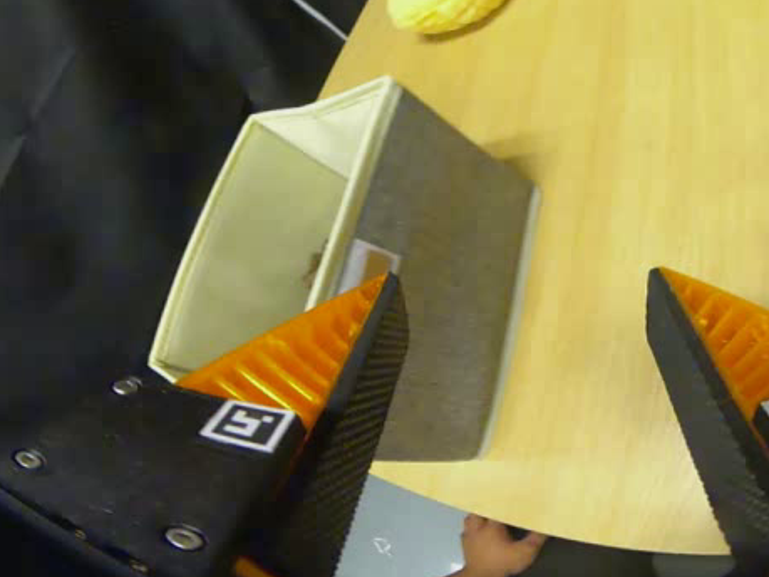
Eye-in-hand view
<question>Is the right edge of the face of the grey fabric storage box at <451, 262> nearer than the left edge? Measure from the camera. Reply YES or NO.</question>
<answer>NO</answer>
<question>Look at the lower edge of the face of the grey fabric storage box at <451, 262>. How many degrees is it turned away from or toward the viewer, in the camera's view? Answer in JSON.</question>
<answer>{"direction": "away", "degrees": 5}</answer>
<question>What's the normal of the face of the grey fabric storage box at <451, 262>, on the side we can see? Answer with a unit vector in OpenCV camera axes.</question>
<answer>(0.71, 0.11, -0.70)</answer>
